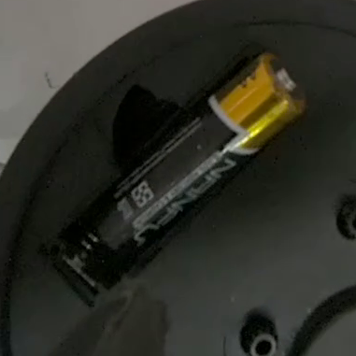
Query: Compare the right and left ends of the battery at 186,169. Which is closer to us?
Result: right
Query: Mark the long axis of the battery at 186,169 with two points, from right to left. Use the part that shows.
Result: 286,71 and 68,283
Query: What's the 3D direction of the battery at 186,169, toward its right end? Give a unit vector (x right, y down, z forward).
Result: (0.73, -0.62, -0.29)
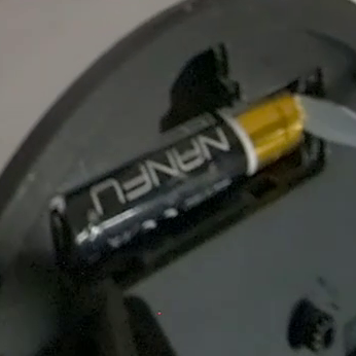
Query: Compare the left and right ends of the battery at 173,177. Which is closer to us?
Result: left
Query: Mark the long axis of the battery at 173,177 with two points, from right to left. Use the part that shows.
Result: 300,105 and 53,245
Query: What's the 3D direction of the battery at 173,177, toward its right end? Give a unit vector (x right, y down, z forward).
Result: (0.64, -0.38, 0.67)
